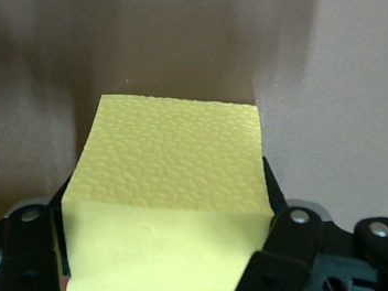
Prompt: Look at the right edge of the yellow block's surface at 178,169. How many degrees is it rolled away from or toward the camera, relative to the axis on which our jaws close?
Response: away by 8°

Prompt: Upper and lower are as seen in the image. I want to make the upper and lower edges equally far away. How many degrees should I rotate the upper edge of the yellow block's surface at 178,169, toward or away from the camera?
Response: turn it toward the camera by 49°

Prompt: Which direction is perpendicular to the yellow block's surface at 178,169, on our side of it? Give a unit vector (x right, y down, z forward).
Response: x=0.11, y=-0.79, z=-0.61

